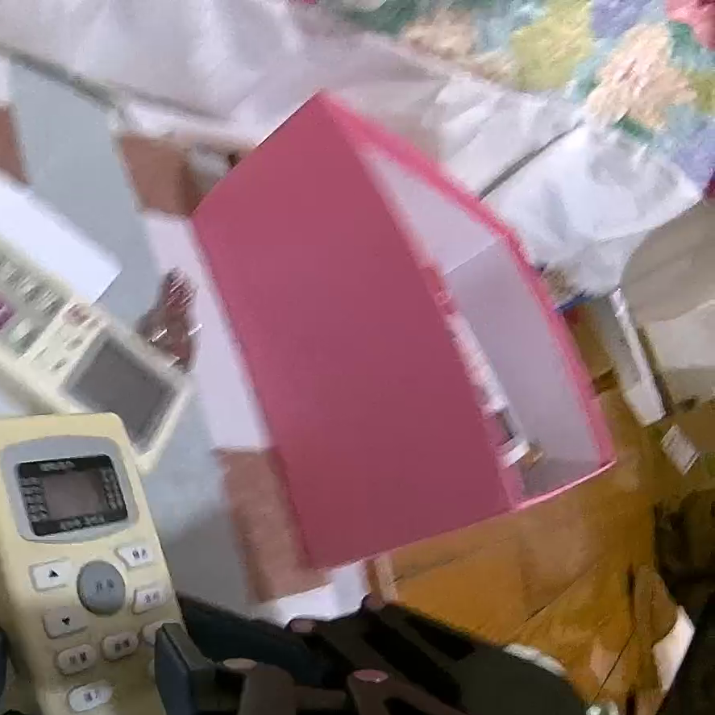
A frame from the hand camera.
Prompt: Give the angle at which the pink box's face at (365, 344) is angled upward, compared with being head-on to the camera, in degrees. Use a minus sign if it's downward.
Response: 4

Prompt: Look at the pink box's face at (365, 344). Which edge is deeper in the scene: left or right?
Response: the left edge

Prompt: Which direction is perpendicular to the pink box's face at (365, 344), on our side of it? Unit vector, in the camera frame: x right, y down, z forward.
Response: (-0.54, -0.04, -0.84)

